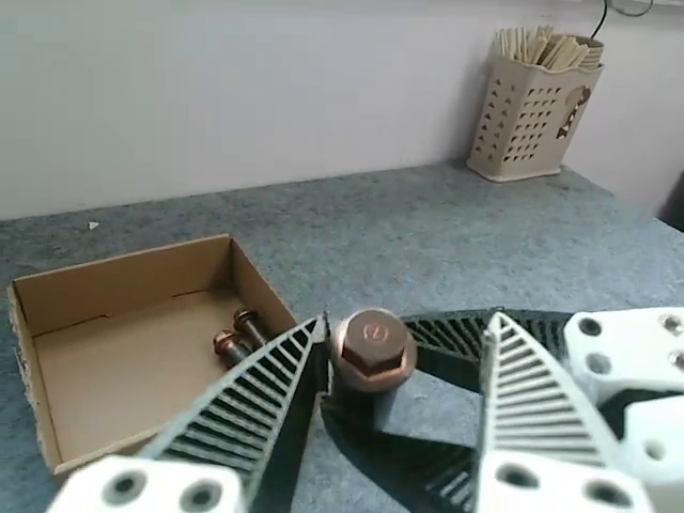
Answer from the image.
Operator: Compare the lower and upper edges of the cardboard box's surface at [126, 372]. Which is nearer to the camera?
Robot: lower
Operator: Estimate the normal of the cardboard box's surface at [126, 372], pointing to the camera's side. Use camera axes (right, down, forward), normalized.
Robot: (0.16, -0.79, -0.59)
